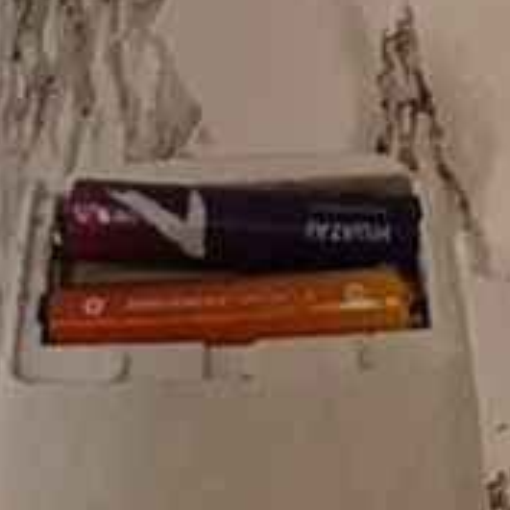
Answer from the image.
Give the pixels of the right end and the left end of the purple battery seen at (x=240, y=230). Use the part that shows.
(x=419, y=235) and (x=61, y=222)
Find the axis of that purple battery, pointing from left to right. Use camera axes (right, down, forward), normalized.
(1.00, 0.04, -0.02)
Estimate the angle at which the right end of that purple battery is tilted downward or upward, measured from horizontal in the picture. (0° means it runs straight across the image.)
Downward by 2°
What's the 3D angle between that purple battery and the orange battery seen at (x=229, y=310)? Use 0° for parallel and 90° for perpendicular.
7°
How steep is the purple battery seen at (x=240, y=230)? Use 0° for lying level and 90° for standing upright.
42°
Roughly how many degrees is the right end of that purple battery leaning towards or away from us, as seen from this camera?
Towards us by 2°
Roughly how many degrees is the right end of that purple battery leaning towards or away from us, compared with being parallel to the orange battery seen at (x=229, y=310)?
Away from us by 2°
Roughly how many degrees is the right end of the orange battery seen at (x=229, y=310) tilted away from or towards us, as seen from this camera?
Towards us by 5°
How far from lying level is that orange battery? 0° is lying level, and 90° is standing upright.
39°
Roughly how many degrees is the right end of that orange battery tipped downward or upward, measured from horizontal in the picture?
Upward by 4°
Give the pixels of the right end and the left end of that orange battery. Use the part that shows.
(x=411, y=297) and (x=46, y=319)
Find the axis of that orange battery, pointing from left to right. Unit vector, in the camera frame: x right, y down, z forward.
(1.00, -0.07, -0.06)
